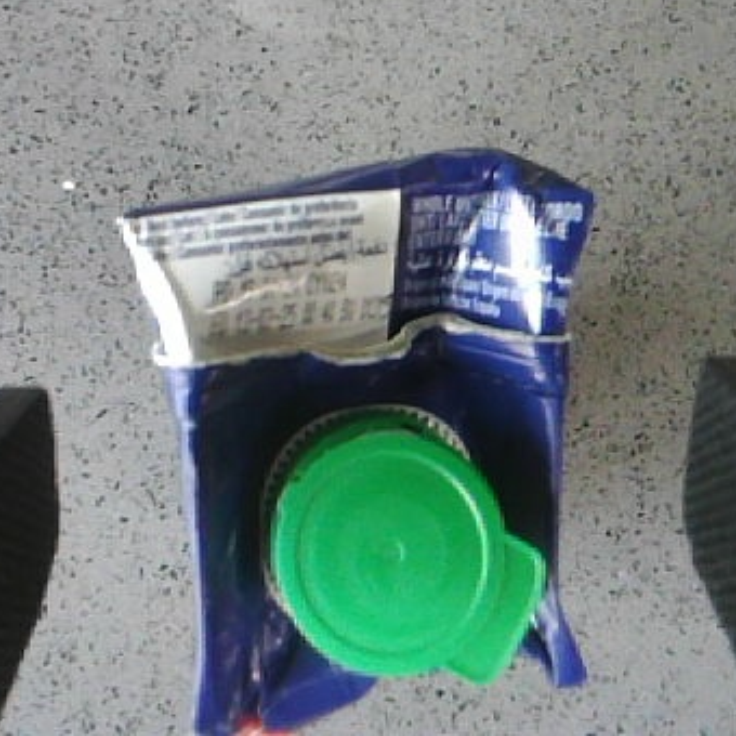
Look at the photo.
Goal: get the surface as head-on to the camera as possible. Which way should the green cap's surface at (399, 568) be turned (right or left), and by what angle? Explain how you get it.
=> Normal (right, down, forward): [-0.14, -0.11, -0.98]
Result: turn it right by 6 degrees
